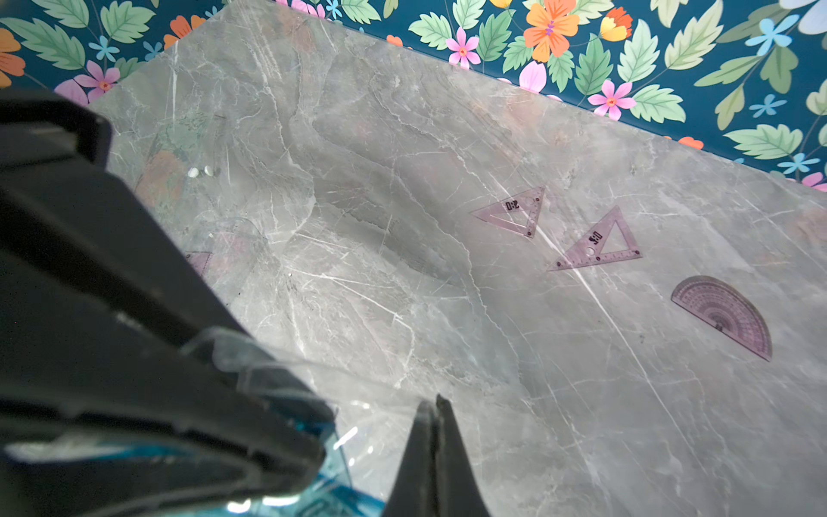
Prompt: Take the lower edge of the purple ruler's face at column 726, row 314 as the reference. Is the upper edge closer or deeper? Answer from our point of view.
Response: deeper

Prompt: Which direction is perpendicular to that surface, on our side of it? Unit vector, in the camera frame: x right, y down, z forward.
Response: [-0.01, -0.43, -0.90]

